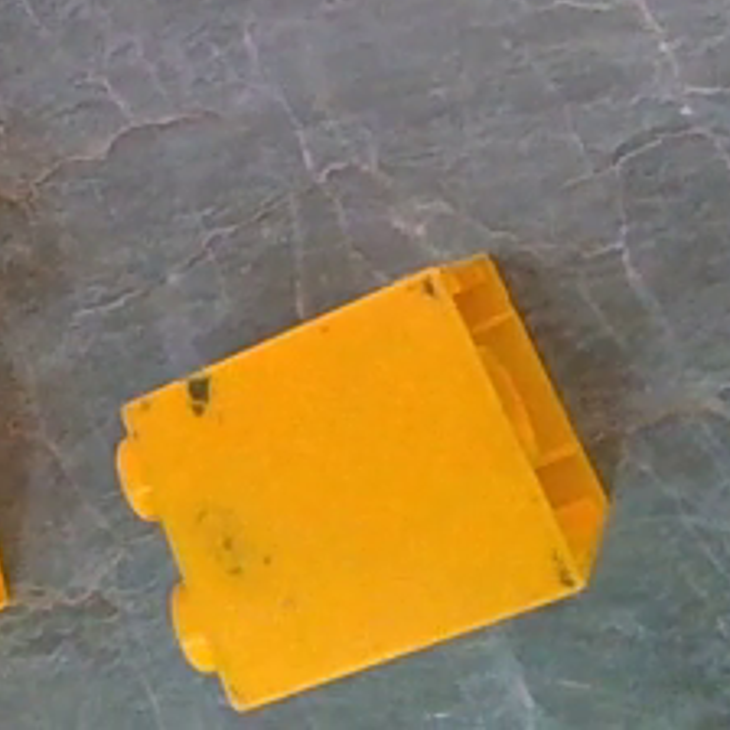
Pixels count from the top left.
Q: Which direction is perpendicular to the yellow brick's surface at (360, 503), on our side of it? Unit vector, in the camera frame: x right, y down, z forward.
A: x=-0.25, y=0.13, z=-0.96
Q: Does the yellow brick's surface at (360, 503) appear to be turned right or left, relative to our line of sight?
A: Left.
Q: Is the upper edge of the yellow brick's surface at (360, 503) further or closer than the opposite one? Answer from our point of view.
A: Closer.
